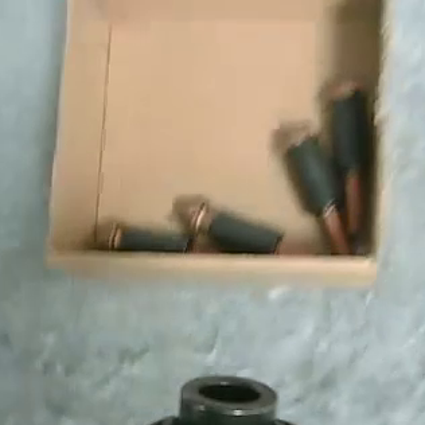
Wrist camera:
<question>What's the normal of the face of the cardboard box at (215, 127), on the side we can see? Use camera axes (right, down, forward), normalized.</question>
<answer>(-0.23, -0.28, -0.93)</answer>
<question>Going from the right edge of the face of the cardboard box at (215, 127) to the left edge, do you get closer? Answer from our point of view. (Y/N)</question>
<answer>N</answer>
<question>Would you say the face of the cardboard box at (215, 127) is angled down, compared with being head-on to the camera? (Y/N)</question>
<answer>N</answer>
